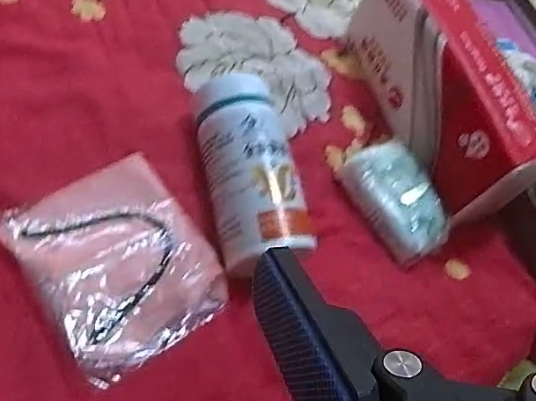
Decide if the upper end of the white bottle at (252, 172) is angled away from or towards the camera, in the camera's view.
Away
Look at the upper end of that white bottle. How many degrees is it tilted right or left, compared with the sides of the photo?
Left by 14 deg
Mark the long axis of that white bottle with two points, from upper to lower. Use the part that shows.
(227, 74) and (274, 270)
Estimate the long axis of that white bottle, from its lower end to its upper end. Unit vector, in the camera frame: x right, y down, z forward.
x=-0.23, y=-0.91, z=0.36
